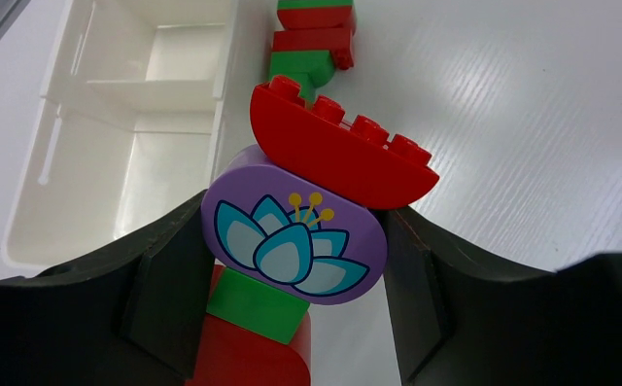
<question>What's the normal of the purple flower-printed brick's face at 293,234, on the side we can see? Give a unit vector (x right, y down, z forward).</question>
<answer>(-0.02, 0.38, -0.93)</answer>
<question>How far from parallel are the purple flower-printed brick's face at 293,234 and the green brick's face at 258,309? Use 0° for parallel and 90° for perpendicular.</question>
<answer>7 deg</answer>
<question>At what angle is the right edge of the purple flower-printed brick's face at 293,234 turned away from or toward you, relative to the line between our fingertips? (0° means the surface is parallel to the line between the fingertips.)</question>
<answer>1 deg toward</answer>
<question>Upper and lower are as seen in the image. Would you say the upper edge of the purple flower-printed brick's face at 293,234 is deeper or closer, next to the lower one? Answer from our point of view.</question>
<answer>Closer</answer>
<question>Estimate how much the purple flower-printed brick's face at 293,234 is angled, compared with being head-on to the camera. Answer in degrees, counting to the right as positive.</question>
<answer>-4</answer>
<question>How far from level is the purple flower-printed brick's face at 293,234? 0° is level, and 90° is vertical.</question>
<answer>33 deg</answer>
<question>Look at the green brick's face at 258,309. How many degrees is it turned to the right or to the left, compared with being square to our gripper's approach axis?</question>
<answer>2 deg left</answer>
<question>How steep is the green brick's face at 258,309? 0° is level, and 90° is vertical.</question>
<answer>27 deg</answer>
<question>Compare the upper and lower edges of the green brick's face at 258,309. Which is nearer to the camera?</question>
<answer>Upper</answer>
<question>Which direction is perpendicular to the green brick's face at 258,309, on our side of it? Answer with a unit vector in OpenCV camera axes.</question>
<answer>(-0.03, 0.27, -0.96)</answer>
